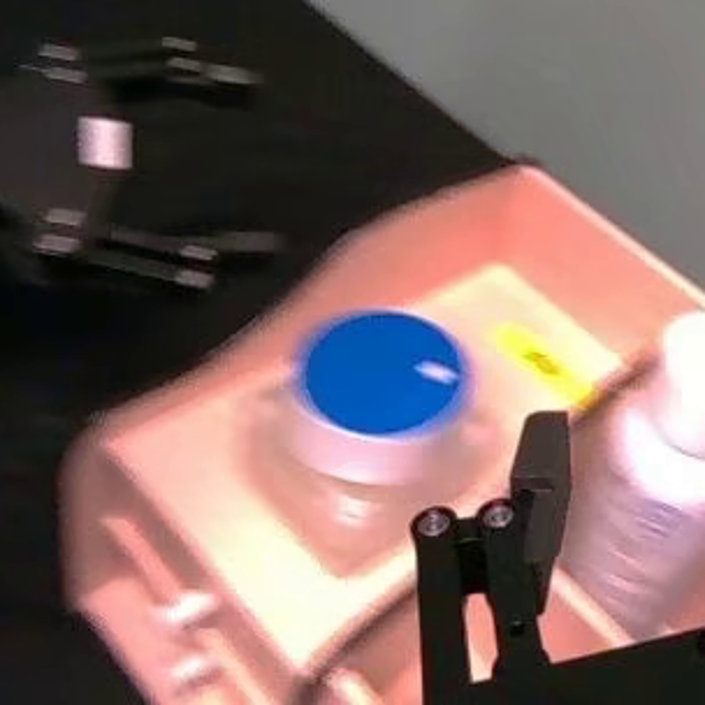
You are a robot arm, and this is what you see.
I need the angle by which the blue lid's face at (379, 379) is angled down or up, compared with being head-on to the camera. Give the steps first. Normal (right, down, forward): [0.02, -0.56, -0.83]
Result: 33° up
